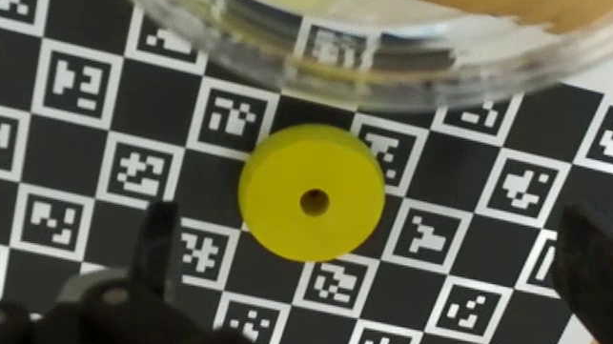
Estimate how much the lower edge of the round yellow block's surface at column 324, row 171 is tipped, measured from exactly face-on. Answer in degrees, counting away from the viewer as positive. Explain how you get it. Normal (right, down, forward): x=0.11, y=0.38, z=-0.92
Result: 22
